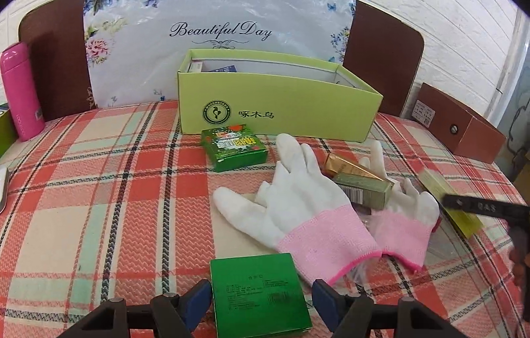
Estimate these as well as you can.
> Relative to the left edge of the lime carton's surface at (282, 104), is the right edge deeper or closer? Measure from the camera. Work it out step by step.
Normal (right, down, forward): x=0.17, y=0.64, z=-0.74
Result: Deeper.
